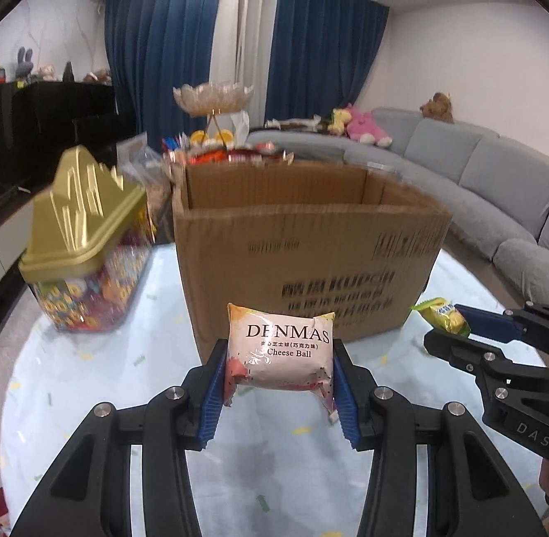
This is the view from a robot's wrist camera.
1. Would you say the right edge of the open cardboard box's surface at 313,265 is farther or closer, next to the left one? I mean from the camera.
farther
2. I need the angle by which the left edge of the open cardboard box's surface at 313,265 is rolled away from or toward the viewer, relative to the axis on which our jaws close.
16 deg toward
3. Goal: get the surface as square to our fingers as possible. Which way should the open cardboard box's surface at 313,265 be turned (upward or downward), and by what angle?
turn it 24 deg up
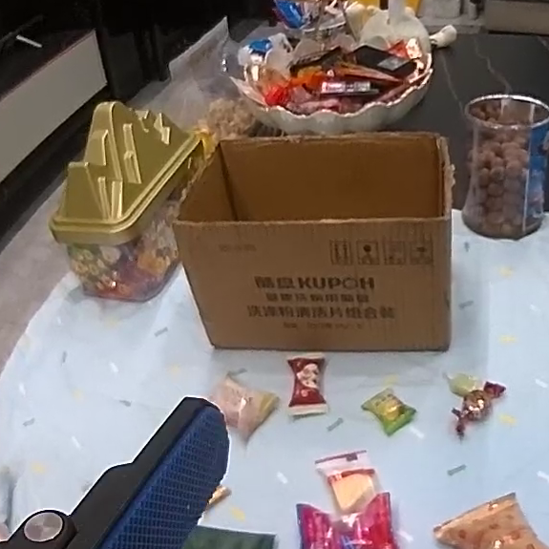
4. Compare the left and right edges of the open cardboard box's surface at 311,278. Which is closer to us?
right
